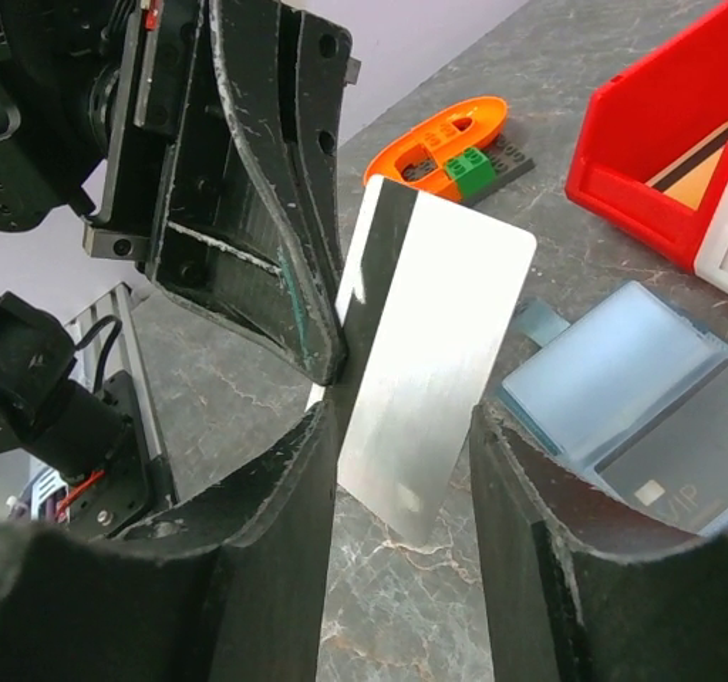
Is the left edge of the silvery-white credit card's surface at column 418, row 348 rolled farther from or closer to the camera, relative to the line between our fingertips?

Farther.

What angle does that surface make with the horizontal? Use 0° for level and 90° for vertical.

42°.

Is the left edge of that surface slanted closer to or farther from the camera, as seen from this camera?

Farther.

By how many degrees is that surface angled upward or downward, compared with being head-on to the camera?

Down by 2°.

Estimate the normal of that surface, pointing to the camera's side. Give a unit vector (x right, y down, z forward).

x=-0.70, y=0.02, z=-0.72

